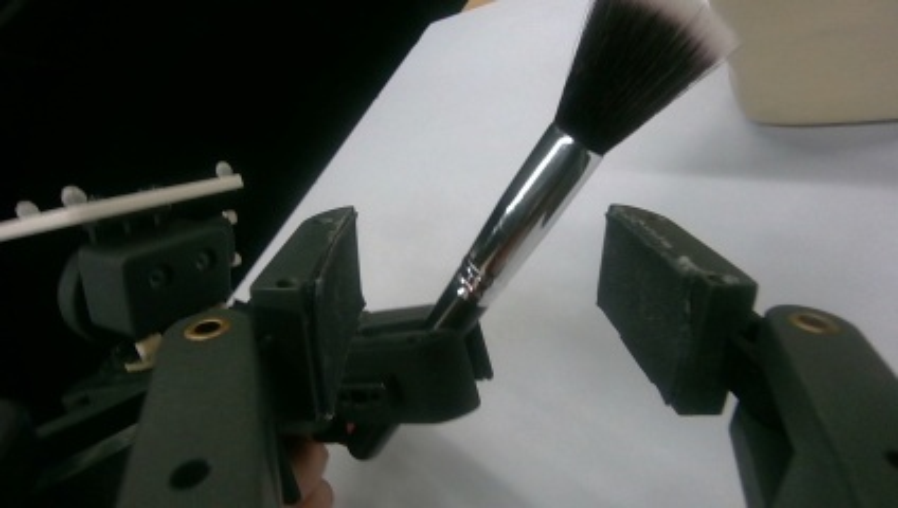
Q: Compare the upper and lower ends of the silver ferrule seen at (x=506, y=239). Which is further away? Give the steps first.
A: Ends: upper (x=575, y=139); lower (x=441, y=334)
Axis, lower to upper (right, down, forward): x=0.48, y=-0.76, z=-0.44
Result: Lower.
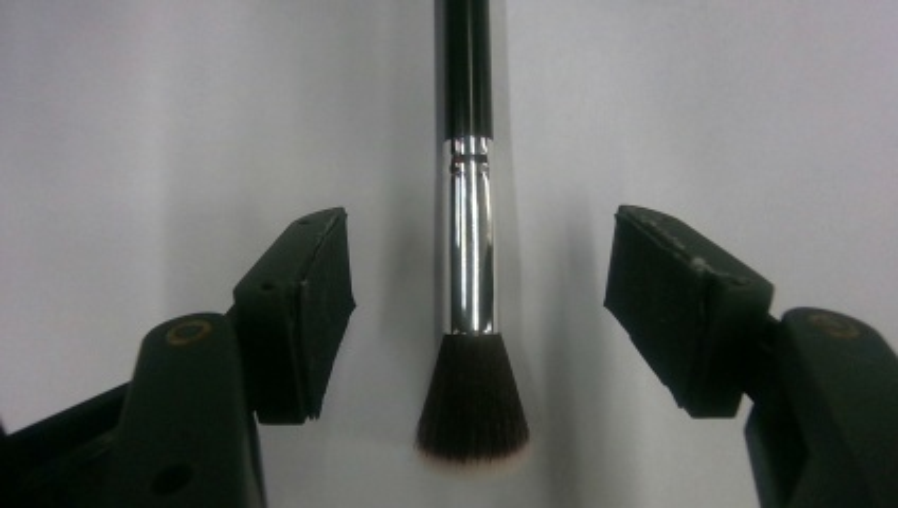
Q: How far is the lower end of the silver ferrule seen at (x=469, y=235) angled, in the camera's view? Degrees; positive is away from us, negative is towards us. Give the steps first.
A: Ends: lower (x=469, y=333); upper (x=469, y=136)
Axis, upper to lower (right, down, forward): x=-0.01, y=0.99, z=-0.15
Result: -11
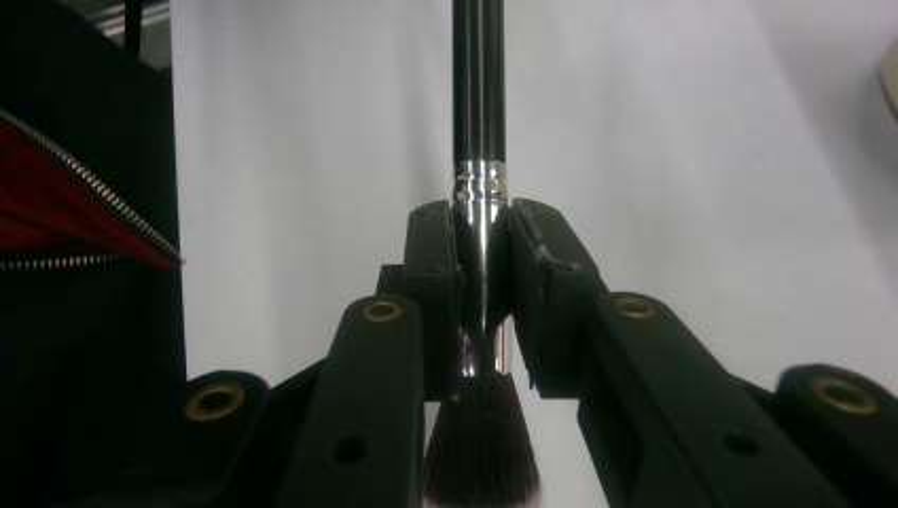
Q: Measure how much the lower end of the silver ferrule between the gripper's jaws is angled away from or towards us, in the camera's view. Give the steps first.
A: Ends: lower (x=486, y=375); upper (x=481, y=161)
Axis, upper to lower (right, down, forward): x=0.02, y=1.00, z=0.05
Result: Away by 5 degrees.
